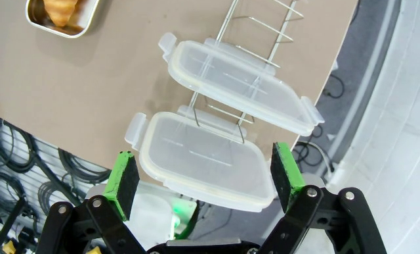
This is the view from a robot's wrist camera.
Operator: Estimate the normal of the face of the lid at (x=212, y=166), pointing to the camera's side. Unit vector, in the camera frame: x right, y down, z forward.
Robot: (0.39, -0.78, -0.48)
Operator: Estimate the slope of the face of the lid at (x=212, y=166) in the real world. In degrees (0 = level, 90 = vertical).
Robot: 77 degrees
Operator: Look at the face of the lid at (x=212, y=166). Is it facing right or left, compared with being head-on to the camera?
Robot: right
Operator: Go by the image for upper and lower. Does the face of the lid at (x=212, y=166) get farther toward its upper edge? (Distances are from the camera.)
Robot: yes
